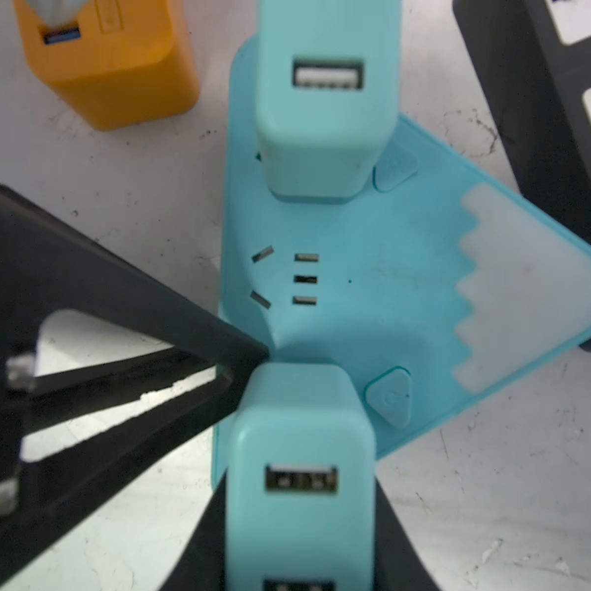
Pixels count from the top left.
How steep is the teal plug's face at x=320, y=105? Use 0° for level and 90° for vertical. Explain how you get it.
Normal (right, down, forward): (-0.01, 0.09, -1.00)
Up: (0.04, 0.02, -1.00)
Result: 5 deg
